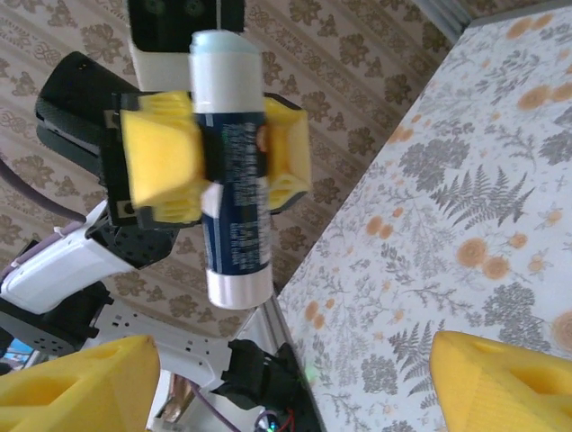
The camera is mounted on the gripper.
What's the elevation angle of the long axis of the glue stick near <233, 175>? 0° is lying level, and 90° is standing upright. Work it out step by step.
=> Ends: upper <227, 31>; lower <239, 309>
Axis, lower to upper (right, down, forward): [-0.01, -0.98, -0.22]
Up: [-0.80, -0.47, -0.37]
Result: 33 deg
